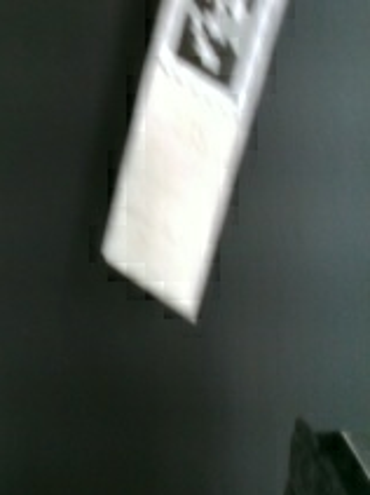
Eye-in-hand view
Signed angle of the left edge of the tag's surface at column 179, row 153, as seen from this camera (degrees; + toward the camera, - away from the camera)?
6
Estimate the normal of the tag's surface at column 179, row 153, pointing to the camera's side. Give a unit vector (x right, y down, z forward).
(0.12, 0.09, -0.99)
